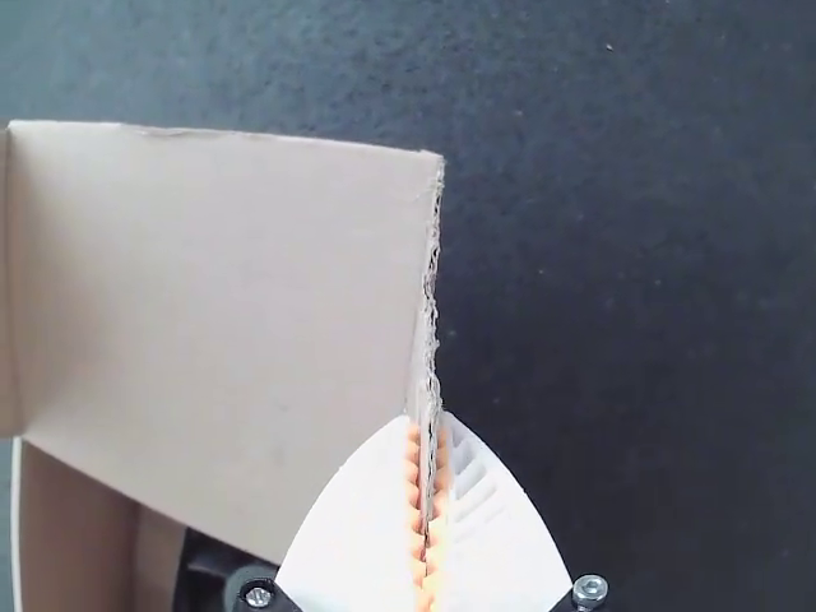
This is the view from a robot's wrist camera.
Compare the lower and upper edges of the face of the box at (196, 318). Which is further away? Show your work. Normal (right, down, forward): (-0.34, 0.23, -0.91)
Result: The lower edge
